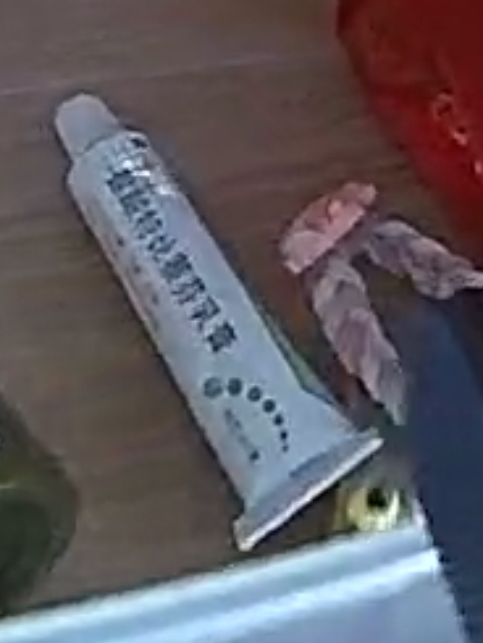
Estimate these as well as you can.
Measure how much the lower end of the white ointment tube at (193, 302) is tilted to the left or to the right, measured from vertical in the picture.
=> right by 32°
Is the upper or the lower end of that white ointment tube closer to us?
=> lower
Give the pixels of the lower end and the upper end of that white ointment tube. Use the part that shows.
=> (321, 504) and (66, 98)
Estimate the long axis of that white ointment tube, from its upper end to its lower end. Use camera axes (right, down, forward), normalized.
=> x=0.48, y=0.74, z=-0.47
